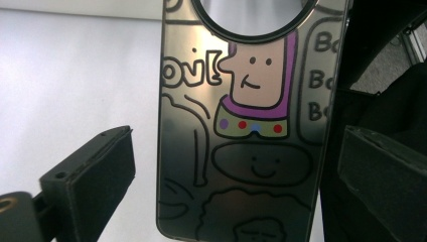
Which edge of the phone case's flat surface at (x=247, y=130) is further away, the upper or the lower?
lower
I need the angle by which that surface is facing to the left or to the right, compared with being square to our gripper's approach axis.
left by 6°
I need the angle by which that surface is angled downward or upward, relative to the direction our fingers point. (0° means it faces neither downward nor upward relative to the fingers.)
up by 7°
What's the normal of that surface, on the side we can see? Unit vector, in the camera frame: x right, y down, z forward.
x=-0.10, y=0.18, z=-0.98
